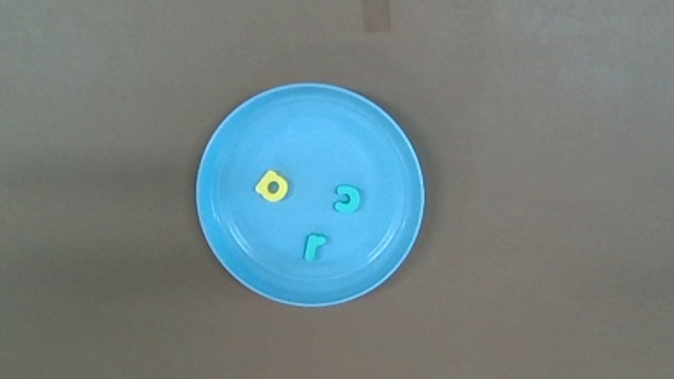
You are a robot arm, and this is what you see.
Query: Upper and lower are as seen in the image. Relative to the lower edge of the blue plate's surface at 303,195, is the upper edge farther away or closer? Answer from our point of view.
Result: closer
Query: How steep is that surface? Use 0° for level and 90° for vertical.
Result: 0 degrees
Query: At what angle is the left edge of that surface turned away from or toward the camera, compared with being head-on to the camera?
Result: away by 6 degrees
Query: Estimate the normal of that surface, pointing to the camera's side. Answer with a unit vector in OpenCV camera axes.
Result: [-0.04, 0.17, -0.99]
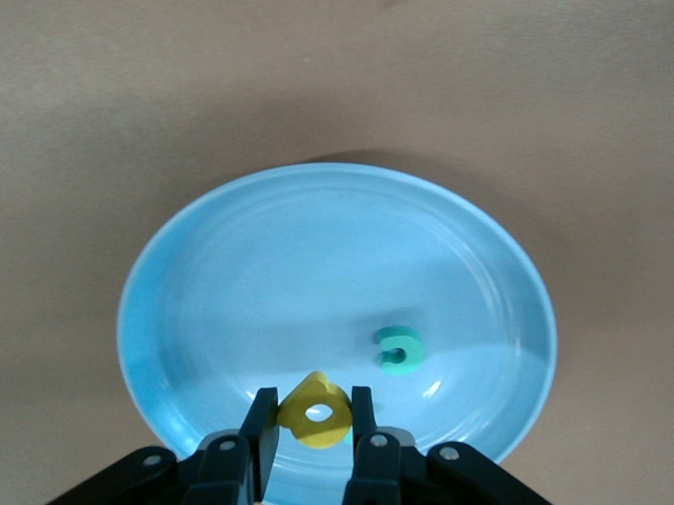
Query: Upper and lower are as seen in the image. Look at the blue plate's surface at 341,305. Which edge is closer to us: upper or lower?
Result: upper
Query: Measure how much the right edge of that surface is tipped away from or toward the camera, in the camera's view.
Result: toward by 2 degrees
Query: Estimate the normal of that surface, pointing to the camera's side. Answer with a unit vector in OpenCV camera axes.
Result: [-0.04, 0.41, -0.91]
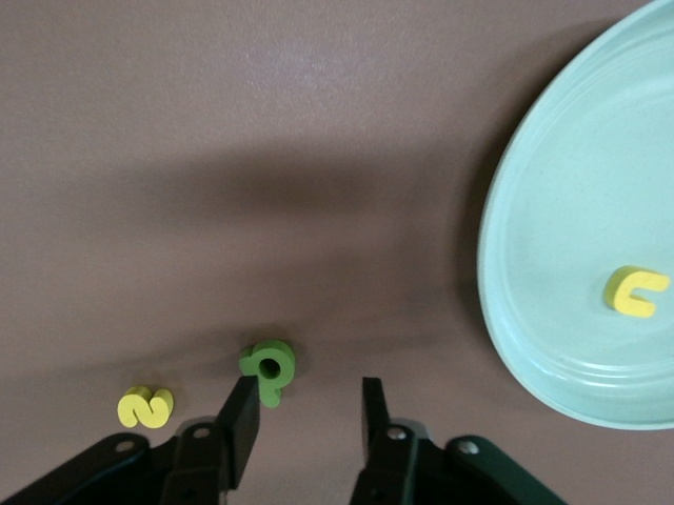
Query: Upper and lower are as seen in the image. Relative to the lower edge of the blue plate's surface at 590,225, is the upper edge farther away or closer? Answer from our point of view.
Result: closer
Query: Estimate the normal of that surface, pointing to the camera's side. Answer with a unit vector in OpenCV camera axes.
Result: [0.06, 0.29, -0.96]
